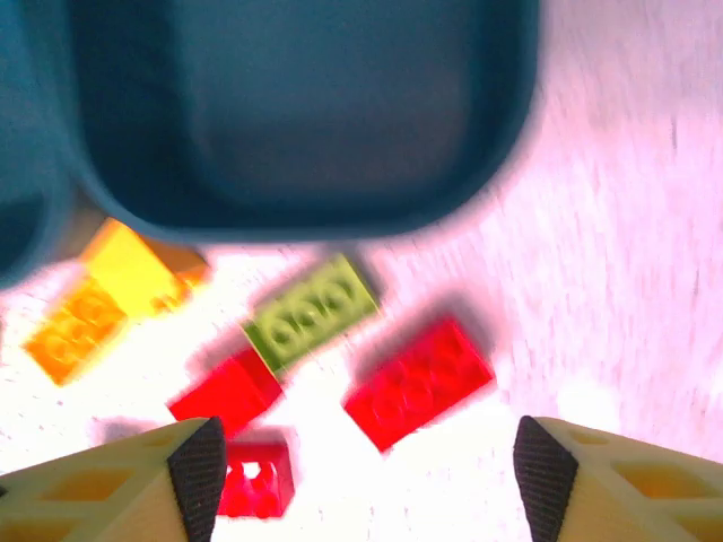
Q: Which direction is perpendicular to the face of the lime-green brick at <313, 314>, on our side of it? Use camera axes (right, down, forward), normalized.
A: (-0.22, 0.16, -0.96)
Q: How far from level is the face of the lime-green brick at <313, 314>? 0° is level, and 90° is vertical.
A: 2 degrees
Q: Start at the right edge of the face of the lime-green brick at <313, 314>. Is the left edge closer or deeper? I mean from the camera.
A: deeper
